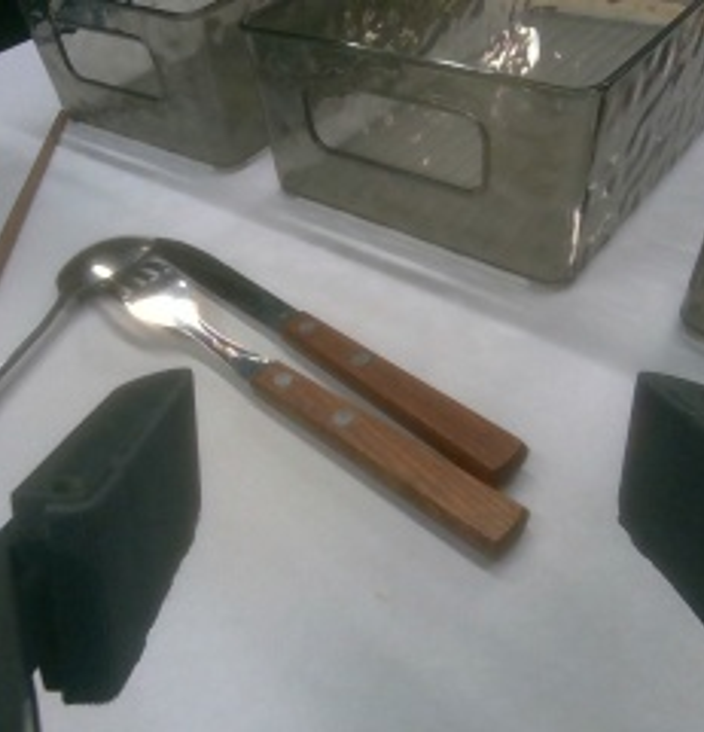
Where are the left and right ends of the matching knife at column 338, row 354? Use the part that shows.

column 157, row 237 and column 517, row 470

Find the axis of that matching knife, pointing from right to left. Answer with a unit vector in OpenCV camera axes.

(-0.68, -0.44, 0.59)

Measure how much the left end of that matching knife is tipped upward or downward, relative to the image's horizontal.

33° up.

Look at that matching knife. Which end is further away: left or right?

Left.

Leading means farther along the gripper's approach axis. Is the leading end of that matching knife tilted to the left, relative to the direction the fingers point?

Yes.

